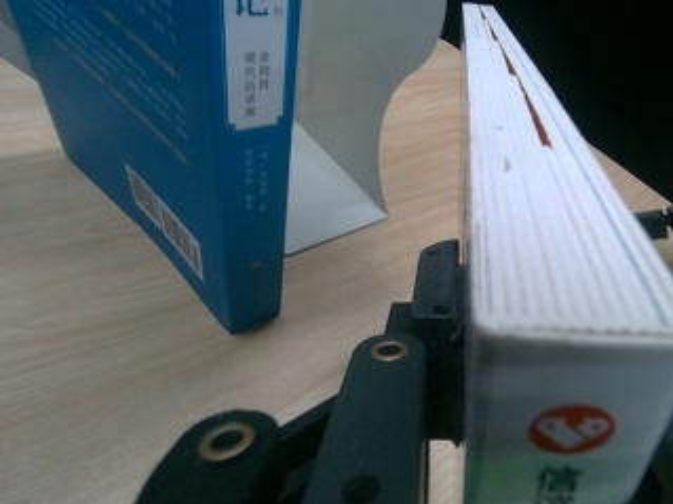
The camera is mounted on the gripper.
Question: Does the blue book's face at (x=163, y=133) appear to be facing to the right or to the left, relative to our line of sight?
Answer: to the left

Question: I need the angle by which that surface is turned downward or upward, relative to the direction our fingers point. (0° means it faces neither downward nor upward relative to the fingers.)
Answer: 15 degrees downward

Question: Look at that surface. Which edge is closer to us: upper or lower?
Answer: the upper edge

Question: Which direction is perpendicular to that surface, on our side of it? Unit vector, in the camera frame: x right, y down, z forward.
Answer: [-0.75, 0.42, -0.51]

